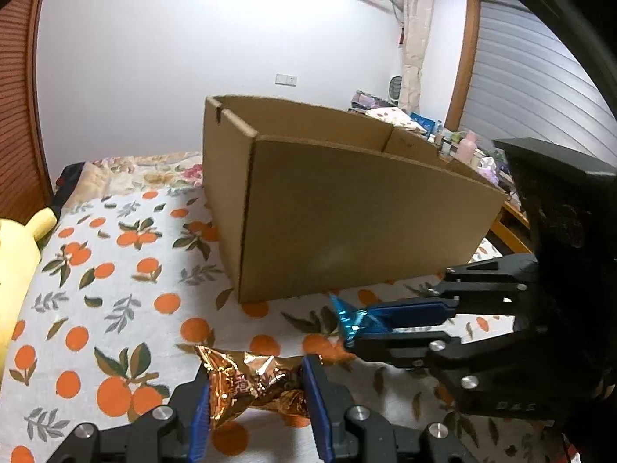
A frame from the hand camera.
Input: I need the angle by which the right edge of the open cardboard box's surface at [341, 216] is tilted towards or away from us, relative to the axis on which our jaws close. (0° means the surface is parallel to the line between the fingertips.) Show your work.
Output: Normal (right, down, forward): x=0.39, y=0.59, z=-0.71
Line between the fingertips: x=0.98, y=0.03, z=0.17
Result: 16° away from us.
